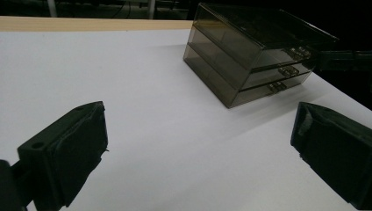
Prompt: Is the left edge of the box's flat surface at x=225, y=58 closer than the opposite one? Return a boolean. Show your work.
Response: Normal (right, down, forward): x=-0.80, y=0.22, z=-0.55
Result: False

